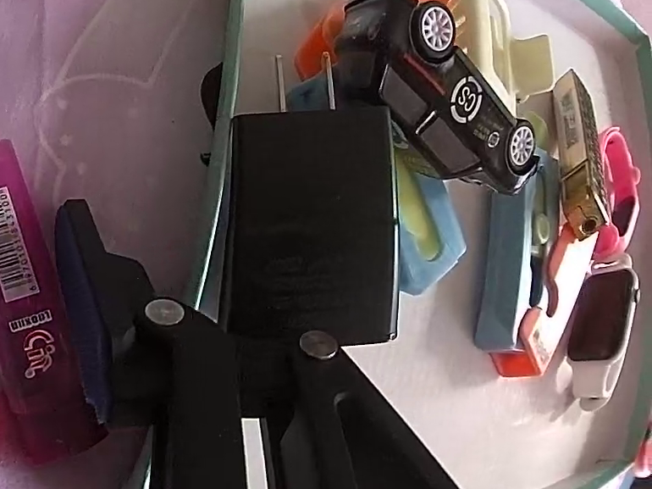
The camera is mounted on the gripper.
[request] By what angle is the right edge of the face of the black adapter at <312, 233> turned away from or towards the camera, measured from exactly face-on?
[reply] Away by 8°.
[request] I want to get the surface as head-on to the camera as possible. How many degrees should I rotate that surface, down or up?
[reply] Turn it down by 3°.
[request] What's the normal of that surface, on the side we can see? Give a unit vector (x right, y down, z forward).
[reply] (0.16, -0.04, -0.99)
